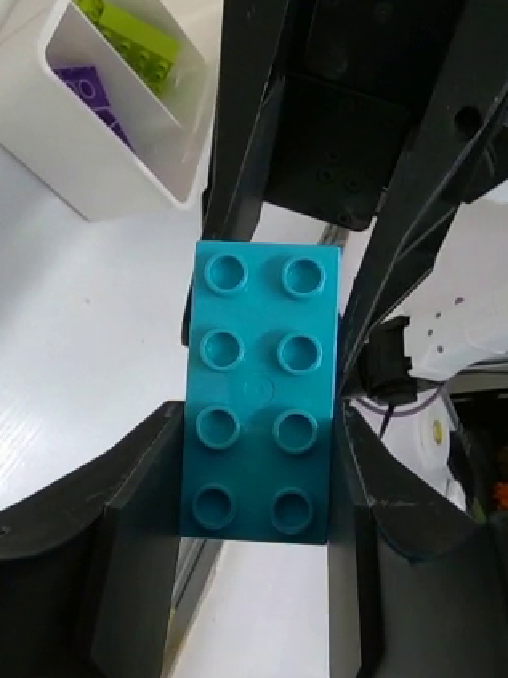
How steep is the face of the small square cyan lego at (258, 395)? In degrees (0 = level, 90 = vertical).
60 deg
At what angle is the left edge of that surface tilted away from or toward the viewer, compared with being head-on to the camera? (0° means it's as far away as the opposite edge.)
away from the viewer by 4 deg
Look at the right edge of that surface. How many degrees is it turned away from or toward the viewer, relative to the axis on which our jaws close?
toward the viewer by 2 deg
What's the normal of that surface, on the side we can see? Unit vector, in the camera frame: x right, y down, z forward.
(-0.07, -0.05, -1.00)
